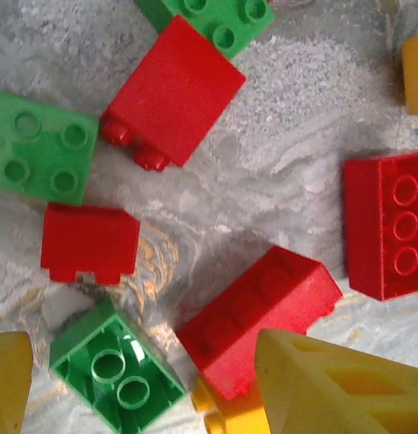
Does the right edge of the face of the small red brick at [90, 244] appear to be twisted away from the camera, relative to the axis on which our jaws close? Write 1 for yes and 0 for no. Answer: 1
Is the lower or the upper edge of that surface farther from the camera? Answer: the lower edge
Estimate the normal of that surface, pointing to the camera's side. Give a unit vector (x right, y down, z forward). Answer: [0.38, 0.16, -0.91]
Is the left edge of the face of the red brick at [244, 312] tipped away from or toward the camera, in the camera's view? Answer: away from the camera
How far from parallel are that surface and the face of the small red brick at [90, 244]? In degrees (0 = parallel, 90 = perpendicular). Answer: 89°
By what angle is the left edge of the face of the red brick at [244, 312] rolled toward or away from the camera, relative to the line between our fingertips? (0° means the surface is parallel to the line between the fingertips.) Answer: away from the camera by 37°
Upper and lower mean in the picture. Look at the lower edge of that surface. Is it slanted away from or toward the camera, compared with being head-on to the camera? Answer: toward the camera
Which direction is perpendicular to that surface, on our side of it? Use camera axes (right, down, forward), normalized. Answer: [-0.54, -0.75, -0.38]
